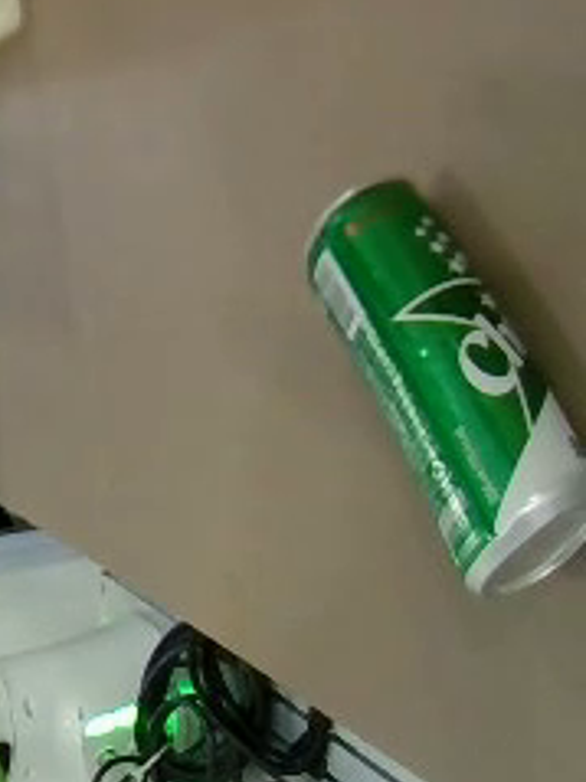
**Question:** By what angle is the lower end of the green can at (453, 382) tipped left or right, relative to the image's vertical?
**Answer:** right by 29°

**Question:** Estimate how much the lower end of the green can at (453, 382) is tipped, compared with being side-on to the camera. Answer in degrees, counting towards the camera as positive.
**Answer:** 27

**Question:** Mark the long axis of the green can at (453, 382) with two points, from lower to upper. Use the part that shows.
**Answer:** (551, 574) and (341, 198)

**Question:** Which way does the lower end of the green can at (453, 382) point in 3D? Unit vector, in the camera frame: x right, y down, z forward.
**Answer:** x=0.41, y=0.76, z=-0.50

